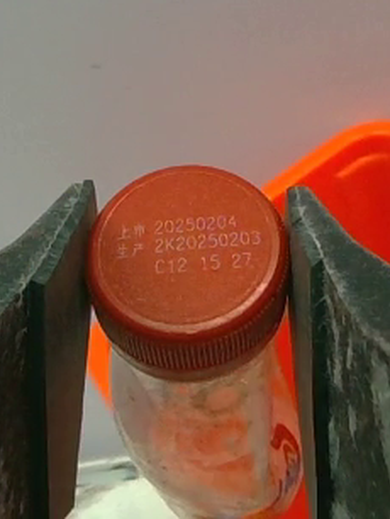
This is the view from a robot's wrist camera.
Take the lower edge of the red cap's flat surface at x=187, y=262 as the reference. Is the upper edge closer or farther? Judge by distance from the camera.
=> farther
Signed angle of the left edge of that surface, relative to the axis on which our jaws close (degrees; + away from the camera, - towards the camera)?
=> 1
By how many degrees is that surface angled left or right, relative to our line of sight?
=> 5° left
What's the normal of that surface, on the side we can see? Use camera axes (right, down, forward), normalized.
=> [-0.07, -0.48, -0.87]
